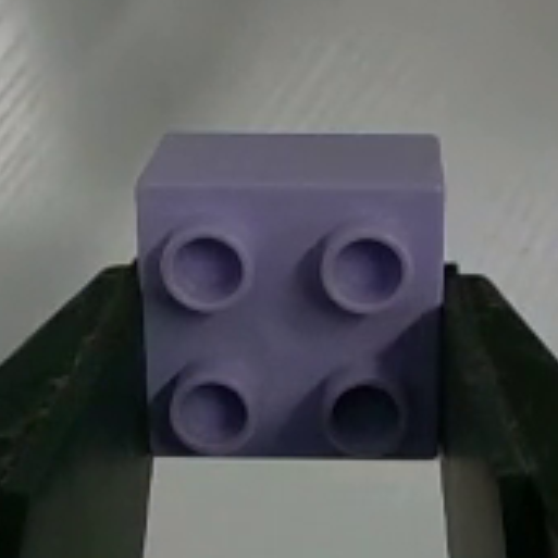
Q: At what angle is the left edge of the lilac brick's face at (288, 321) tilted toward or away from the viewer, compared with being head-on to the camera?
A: Away by 3 degrees.
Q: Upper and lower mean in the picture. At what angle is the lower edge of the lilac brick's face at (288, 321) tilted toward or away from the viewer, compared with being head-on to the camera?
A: Away by 21 degrees.
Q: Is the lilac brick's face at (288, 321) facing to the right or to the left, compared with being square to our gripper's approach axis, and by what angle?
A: Left by 1 degree.
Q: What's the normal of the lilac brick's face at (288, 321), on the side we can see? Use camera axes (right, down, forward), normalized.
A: [-0.06, 0.33, -0.94]
